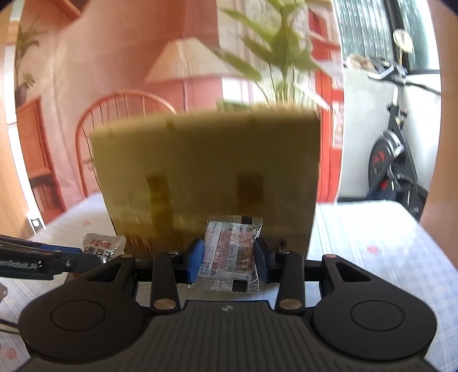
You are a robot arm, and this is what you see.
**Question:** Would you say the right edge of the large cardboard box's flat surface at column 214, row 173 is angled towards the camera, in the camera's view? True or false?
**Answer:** True.

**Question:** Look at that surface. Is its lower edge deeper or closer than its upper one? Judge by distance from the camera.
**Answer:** Deeper.

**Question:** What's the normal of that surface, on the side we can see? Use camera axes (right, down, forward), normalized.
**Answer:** [-0.19, 0.40, -0.90]

